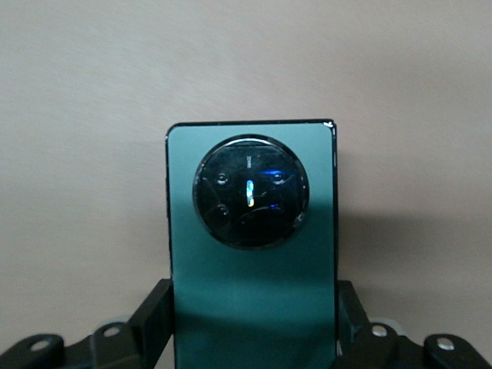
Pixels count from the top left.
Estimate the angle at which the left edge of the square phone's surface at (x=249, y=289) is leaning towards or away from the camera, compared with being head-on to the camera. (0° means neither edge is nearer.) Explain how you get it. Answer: Normal (right, down, forward): x=-0.13, y=0.08, z=-0.99
Result: 7° away from the camera
